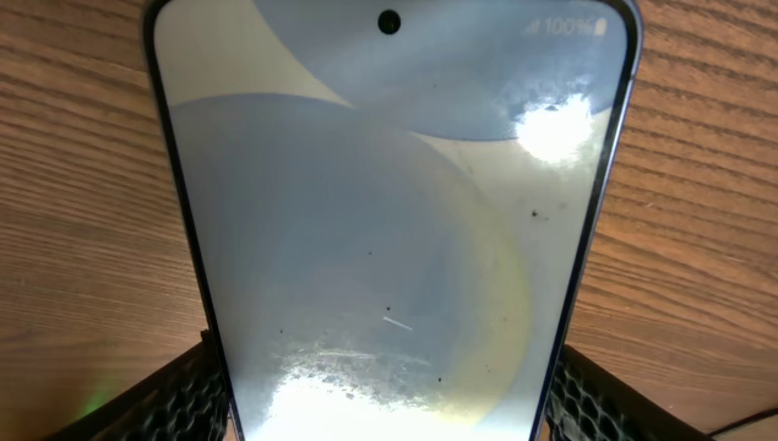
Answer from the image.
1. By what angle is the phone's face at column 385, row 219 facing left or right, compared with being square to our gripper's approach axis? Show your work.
Normal (right, down, forward): [-0.02, 0.43, -0.90]
Fingers: [0.01, -0.44, 0.90]
Result: 0 degrees.
